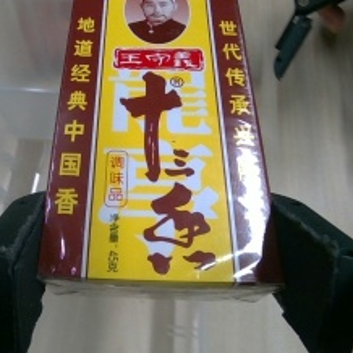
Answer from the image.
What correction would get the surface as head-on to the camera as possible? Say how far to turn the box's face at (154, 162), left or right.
turn it left by 5°
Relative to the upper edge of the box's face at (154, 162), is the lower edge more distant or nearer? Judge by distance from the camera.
nearer
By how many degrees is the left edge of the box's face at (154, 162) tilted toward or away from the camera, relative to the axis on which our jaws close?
away by 1°
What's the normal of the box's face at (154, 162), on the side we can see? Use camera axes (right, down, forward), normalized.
[0.13, -0.42, -0.90]
